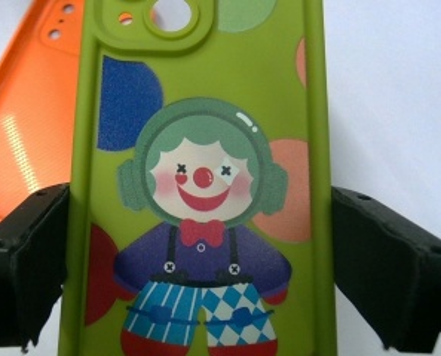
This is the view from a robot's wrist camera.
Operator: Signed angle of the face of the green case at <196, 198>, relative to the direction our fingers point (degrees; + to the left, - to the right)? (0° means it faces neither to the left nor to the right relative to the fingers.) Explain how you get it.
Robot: Normal (right, down, forward): (0.16, -0.16, -0.97)
Fingers: (-0.17, -0.31, 0.94)
Result: 1
